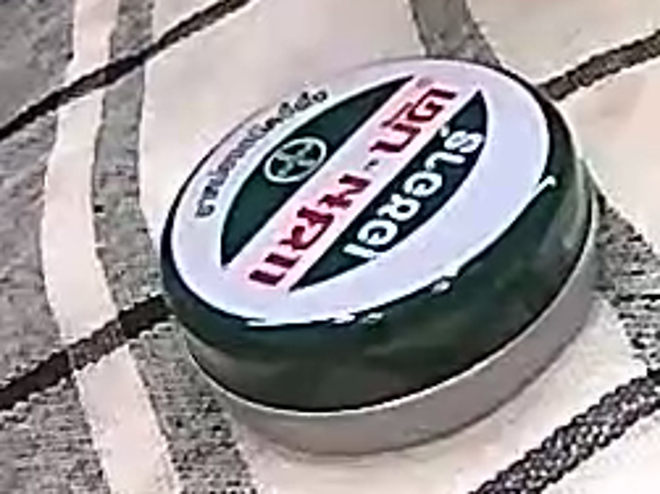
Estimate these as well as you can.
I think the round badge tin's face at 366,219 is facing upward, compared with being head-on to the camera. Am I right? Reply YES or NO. YES
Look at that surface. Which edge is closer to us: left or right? The right edge
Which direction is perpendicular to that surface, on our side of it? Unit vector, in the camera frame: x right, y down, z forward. [-0.32, -0.72, -0.62]
